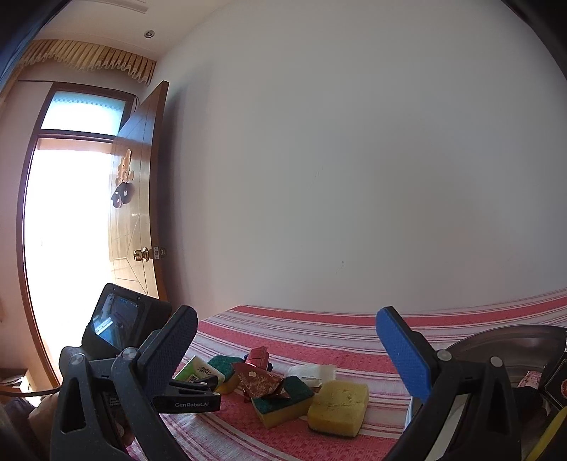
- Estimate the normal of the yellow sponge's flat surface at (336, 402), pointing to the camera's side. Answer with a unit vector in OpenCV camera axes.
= [-0.10, -1.00, 0.01]
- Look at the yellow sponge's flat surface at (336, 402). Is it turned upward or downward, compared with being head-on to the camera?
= upward
